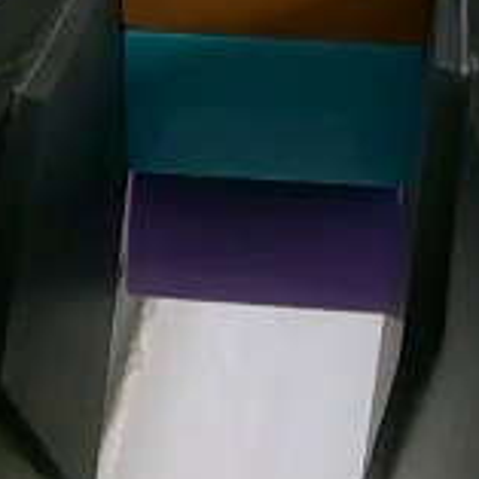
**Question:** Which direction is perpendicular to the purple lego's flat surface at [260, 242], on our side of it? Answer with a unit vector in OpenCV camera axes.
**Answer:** x=0.03, y=0.56, z=-0.83

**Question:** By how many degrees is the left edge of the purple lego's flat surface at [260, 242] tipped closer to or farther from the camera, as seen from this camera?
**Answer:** 3 degrees closer

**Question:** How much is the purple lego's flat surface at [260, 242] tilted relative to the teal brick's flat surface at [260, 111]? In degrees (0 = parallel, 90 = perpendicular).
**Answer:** 9 degrees

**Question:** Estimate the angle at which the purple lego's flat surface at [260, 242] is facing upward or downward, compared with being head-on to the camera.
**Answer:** 34 degrees down

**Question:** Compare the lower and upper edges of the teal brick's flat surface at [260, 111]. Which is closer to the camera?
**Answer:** upper

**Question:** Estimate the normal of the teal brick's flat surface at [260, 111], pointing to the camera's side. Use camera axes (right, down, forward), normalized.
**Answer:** x=-0.01, y=0.68, z=-0.73

